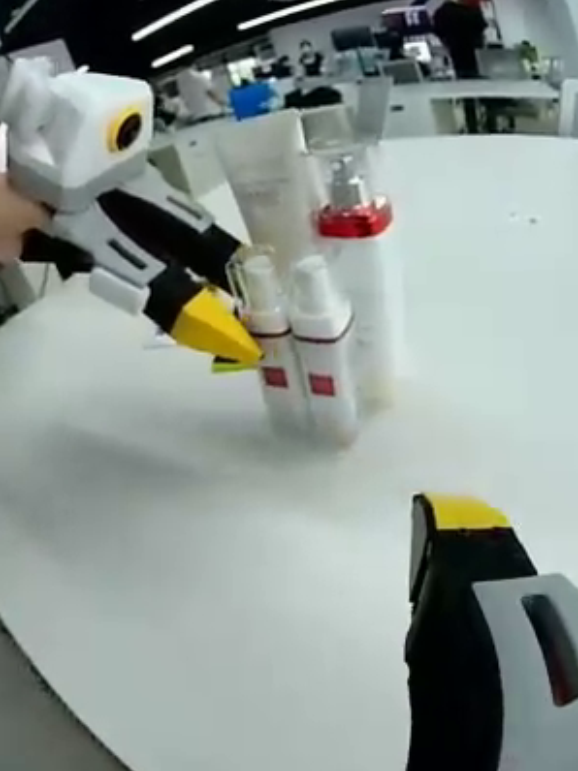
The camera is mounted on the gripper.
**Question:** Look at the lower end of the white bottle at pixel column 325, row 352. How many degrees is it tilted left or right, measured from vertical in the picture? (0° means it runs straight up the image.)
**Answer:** 10° right

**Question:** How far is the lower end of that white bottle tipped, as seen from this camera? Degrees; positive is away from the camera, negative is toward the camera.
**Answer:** 33

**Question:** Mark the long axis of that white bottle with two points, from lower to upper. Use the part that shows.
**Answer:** column 339, row 447 and column 306, row 257

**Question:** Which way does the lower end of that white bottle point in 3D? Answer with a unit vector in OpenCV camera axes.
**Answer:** x=0.19, y=0.80, z=0.57

